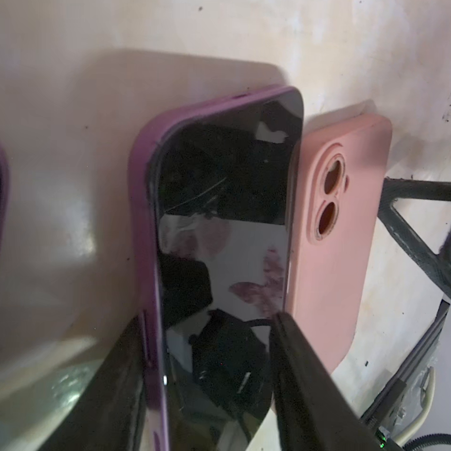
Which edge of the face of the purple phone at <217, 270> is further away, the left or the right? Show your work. Normal (right, down, forward): [0.71, 0.30, -0.64]
Result: The right edge
